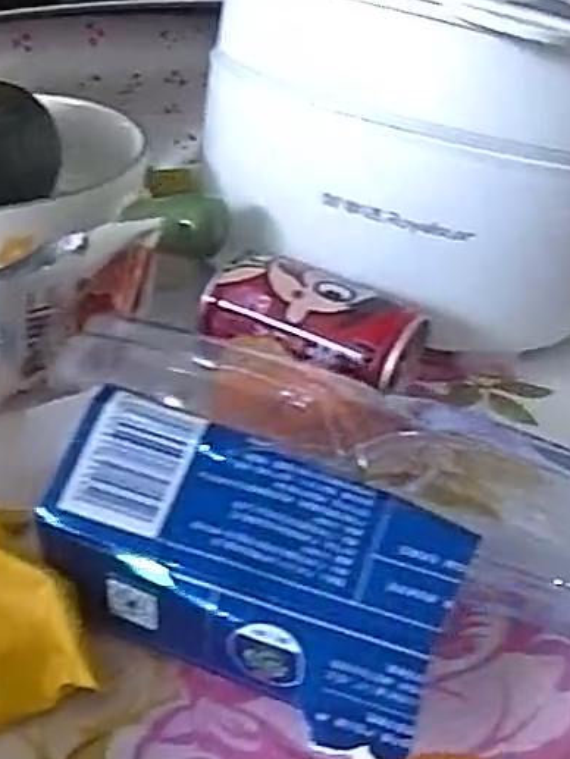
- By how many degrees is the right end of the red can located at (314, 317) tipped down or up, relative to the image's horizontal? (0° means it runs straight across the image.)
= Down by 21°.
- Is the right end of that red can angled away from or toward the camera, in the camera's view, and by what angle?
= Toward the camera by 18°.
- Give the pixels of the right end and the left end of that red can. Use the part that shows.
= (420, 359) and (208, 279)
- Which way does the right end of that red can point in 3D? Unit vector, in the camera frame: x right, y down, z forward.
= (0.88, 0.37, -0.31)
